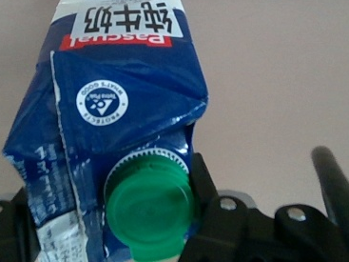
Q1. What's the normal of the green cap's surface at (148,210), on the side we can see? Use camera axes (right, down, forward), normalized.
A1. (0.12, 0.40, -0.91)

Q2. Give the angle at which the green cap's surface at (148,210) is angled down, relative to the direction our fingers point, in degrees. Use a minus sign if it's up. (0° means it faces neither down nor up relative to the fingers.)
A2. 3

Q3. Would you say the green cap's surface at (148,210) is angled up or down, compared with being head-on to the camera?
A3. Down.

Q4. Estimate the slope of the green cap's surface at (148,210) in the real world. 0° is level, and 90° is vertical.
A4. 8 degrees.

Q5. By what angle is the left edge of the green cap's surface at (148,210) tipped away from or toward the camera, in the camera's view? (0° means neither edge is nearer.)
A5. 4 degrees toward.

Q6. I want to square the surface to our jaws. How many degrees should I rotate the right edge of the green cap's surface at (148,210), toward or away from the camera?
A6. Turn it 3 degrees toward the camera.

